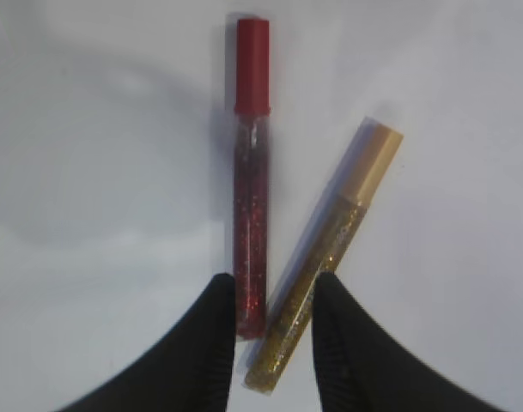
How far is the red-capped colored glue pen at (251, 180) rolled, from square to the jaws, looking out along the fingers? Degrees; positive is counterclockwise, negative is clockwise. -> 0
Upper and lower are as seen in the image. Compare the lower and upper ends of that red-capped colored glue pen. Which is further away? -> Lower.
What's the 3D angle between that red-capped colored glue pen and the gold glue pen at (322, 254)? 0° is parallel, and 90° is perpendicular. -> 23 degrees.
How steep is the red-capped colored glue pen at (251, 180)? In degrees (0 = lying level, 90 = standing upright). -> 1 degree.
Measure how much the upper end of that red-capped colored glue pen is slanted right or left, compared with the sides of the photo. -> 0 degrees.
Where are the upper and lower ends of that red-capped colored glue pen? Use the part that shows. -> (252, 19) and (250, 338)
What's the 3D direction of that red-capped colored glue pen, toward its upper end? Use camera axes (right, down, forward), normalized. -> (0.01, -0.95, -0.30)
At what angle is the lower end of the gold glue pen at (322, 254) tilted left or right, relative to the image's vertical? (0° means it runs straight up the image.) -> 26 degrees left.
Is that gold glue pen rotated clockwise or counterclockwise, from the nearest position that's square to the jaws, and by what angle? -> 23 degrees clockwise.
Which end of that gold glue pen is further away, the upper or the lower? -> Lower.
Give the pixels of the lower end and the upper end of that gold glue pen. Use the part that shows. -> (256, 392) and (385, 125)
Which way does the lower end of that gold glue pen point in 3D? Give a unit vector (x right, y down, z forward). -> (-0.39, 0.89, 0.23)
